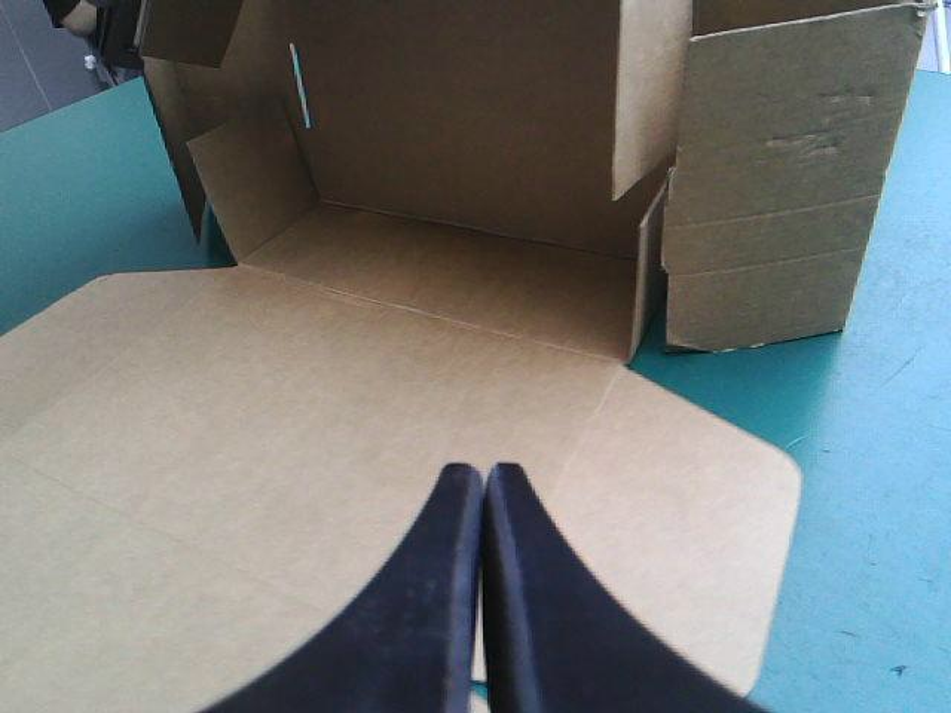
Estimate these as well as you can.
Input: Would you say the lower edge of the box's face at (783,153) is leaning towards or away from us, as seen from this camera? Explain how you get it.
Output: Normal (right, down, forward): [0.04, 0.66, -0.75]
Result: away from us
